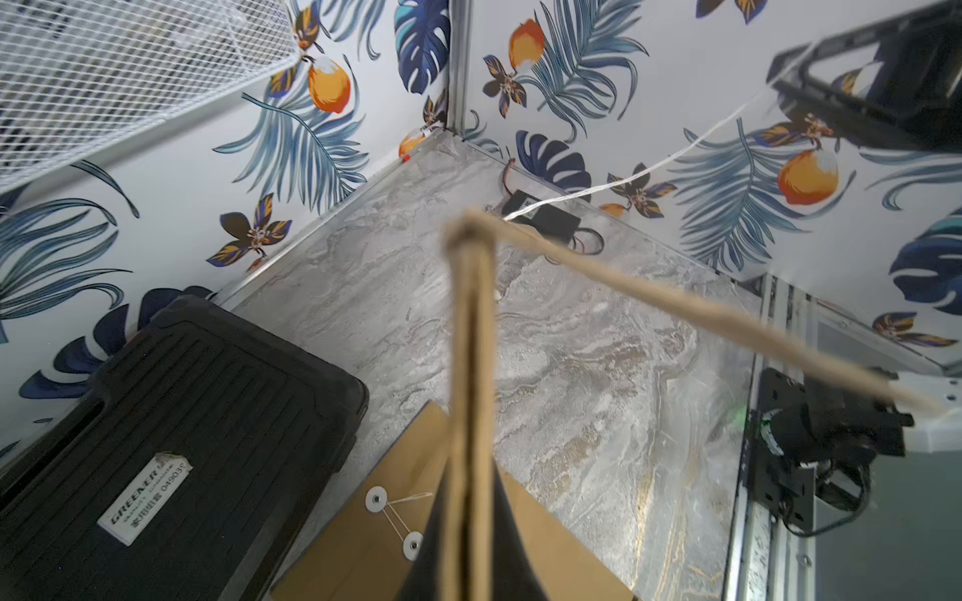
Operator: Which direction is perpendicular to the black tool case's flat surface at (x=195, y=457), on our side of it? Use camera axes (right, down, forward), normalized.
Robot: [0.12, -0.53, -0.84]
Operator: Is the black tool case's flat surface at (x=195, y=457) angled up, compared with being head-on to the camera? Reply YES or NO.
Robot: YES
